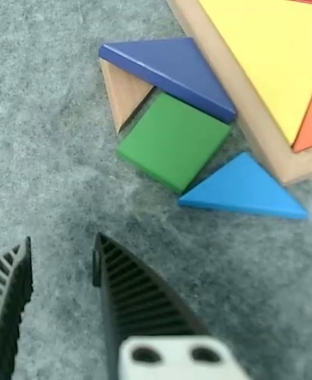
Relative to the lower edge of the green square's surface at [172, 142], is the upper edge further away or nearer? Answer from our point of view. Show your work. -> Normal (right, down, forward): [0.06, -0.26, -0.96]
Result: further away
